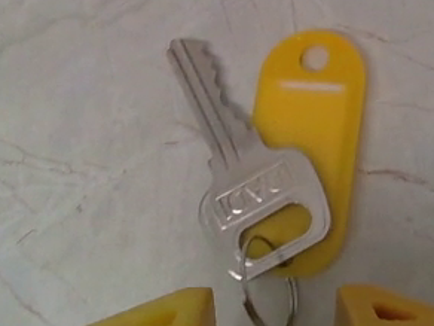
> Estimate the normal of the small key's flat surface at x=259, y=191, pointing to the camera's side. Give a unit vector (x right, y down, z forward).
(-0.42, -0.20, -0.89)
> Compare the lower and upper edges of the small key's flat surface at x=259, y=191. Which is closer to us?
lower
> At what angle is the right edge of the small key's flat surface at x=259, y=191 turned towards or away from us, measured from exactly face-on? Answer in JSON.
{"direction": "towards", "degrees": 21}
